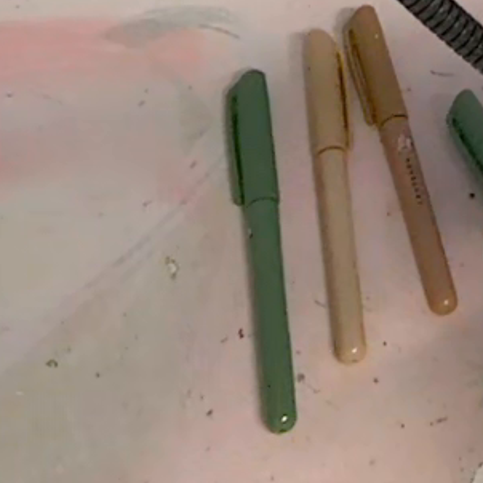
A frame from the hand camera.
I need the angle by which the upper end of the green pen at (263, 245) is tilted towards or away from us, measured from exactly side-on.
away from us by 29 degrees

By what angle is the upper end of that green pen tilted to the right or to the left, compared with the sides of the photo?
to the left by 6 degrees

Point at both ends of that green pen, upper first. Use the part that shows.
(244, 70) and (283, 431)

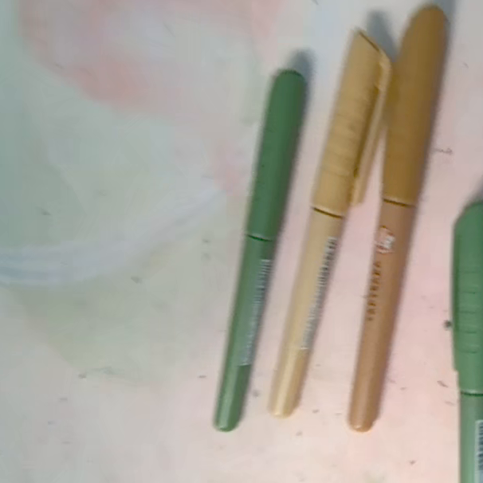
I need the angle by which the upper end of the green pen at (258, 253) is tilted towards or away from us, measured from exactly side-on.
towards us by 13 degrees

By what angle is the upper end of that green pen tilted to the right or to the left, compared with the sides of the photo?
to the right by 10 degrees

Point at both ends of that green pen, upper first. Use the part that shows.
(292, 70) and (226, 431)

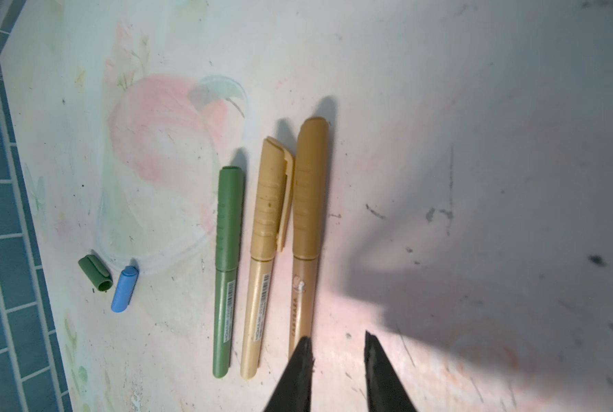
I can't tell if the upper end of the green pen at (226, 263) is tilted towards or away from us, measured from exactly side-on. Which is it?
towards us

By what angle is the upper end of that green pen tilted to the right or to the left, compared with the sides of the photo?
to the right by 3 degrees

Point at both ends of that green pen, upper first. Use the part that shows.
(232, 166) and (220, 377)

